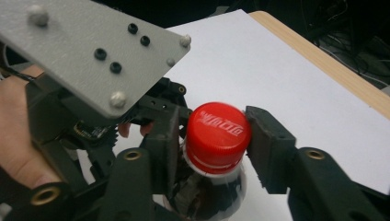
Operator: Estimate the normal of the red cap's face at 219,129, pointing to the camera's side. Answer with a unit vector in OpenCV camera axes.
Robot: (0.12, -0.68, -0.72)
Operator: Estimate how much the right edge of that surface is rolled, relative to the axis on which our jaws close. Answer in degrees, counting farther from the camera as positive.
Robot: 6
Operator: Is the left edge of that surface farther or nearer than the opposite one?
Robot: Nearer.
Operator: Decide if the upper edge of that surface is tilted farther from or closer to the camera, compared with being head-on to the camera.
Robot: Farther.
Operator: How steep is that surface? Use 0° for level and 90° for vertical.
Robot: 8 deg.
